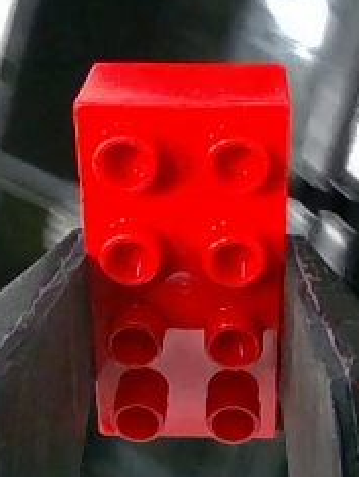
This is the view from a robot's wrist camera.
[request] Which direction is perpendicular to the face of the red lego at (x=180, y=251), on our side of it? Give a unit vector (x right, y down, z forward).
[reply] [-0.07, 0.50, -0.86]
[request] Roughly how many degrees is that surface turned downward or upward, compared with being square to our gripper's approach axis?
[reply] up by 26°
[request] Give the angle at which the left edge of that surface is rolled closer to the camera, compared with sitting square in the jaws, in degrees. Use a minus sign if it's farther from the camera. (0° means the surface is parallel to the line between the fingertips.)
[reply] -1
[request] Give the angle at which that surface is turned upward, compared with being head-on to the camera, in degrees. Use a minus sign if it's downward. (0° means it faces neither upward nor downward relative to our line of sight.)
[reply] -31
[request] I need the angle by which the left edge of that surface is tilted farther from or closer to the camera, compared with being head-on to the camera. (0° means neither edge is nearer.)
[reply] farther by 5°
